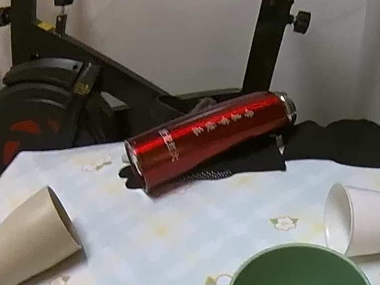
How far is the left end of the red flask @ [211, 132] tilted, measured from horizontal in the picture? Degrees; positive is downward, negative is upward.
24
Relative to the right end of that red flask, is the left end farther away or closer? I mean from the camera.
closer
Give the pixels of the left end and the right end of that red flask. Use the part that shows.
[132, 171] and [292, 99]
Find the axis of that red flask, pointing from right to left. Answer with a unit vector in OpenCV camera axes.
(-0.86, 0.40, -0.33)
